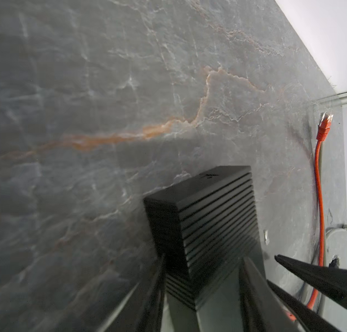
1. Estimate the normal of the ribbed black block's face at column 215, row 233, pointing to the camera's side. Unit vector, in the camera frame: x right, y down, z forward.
[0.56, -0.08, -0.83]
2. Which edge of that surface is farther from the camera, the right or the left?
right
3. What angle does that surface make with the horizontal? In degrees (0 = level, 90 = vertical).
4 deg
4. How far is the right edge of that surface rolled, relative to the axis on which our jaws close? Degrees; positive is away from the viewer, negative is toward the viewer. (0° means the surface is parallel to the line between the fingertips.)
41
